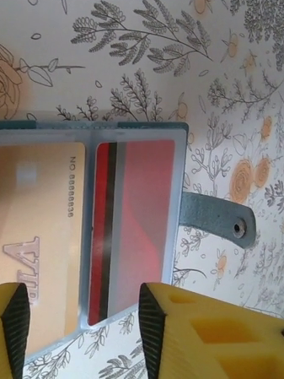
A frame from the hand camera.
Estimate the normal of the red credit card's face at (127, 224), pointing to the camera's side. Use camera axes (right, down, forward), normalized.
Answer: x=0.75, y=0.21, z=-0.63
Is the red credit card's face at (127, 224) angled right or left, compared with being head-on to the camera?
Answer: right
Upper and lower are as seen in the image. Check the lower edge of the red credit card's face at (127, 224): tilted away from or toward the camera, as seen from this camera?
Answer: away
